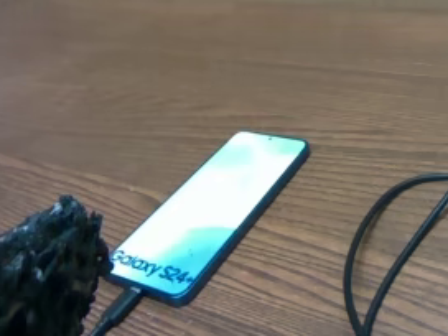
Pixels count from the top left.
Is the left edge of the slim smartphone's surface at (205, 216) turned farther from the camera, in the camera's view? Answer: Yes.
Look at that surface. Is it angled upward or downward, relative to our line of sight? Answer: Up.
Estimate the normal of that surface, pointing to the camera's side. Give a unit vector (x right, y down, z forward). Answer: [-0.27, -0.78, -0.56]
